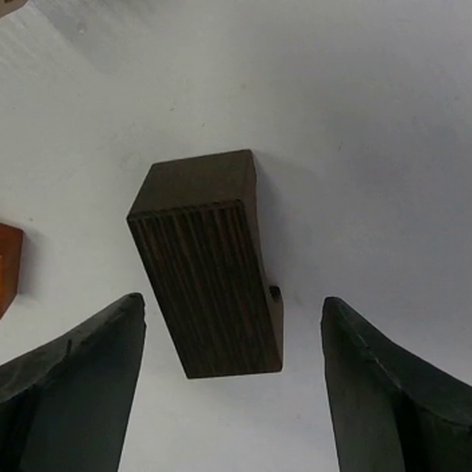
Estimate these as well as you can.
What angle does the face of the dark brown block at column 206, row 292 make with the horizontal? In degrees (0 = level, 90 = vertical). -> 1°
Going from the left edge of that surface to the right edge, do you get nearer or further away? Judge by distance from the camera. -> Nearer
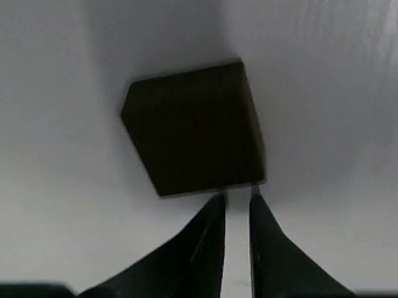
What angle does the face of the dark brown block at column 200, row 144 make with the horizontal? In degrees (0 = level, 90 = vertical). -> 1°
